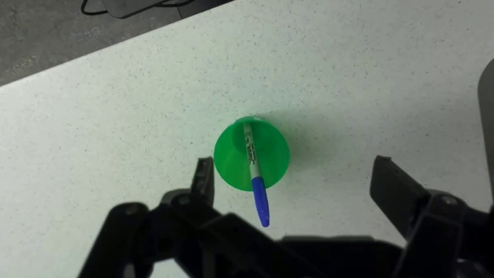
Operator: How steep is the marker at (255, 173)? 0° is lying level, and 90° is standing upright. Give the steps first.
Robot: Ends: lower (266, 226); upper (246, 123)
Axis, upper to lower (right, down, forward): [0.15, 0.78, -0.61]
Up: [-0.01, 0.28, -0.96]
Result: 53°
